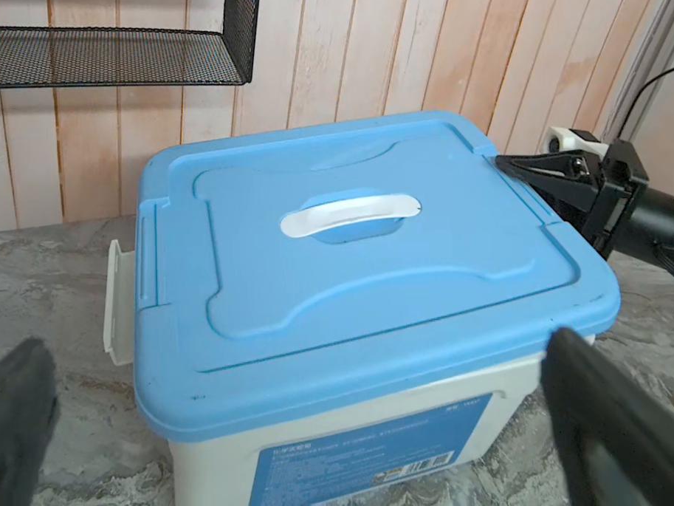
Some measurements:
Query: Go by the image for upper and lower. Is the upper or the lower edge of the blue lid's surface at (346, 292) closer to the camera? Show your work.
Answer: Normal (right, down, forward): [0.08, -0.68, -0.73]
Result: lower
